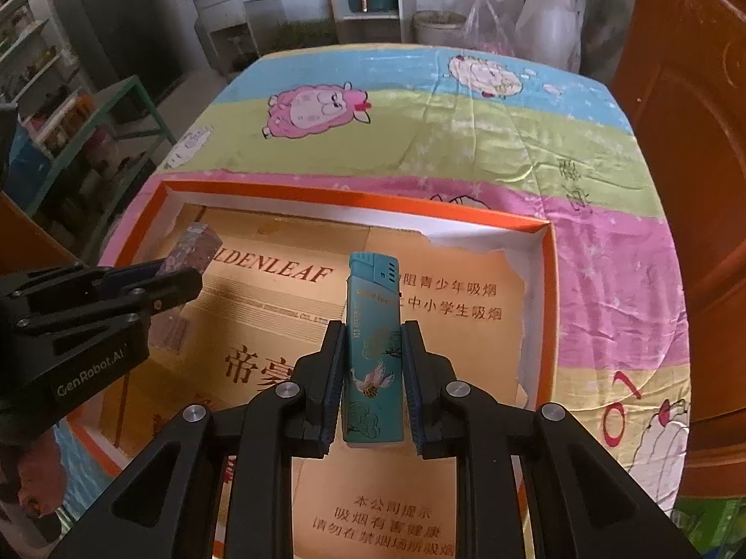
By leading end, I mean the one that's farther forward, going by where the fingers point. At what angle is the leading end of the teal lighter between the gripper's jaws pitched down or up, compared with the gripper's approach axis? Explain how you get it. Ends: upper x=372, y=252; lower x=375, y=444
Axis, lower to upper (right, down, forward): x=-0.01, y=-0.88, z=0.47
Fingers: x=0.01, y=-0.35, z=0.94
Result: up by 42°
